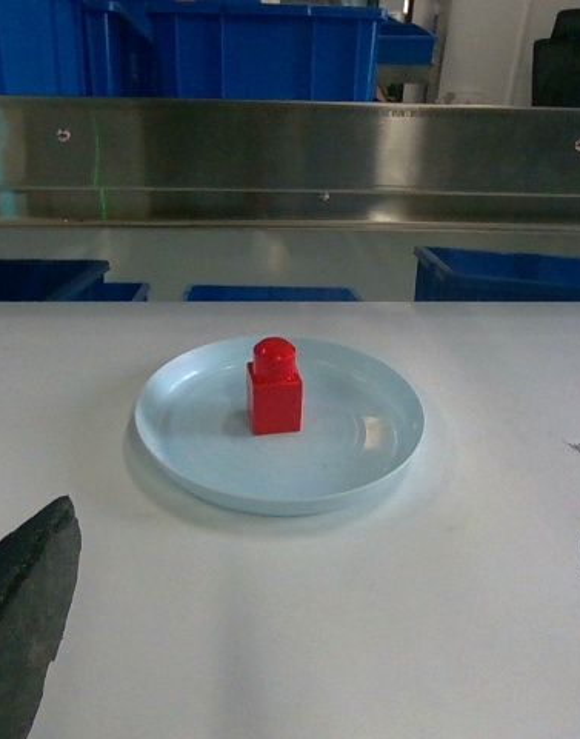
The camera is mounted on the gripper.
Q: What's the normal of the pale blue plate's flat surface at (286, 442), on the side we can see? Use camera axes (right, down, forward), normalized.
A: [0.04, -0.84, -0.54]
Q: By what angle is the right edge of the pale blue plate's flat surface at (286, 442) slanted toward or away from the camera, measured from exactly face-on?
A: away from the camera by 4°
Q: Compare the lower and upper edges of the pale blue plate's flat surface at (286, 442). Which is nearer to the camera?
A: the lower edge
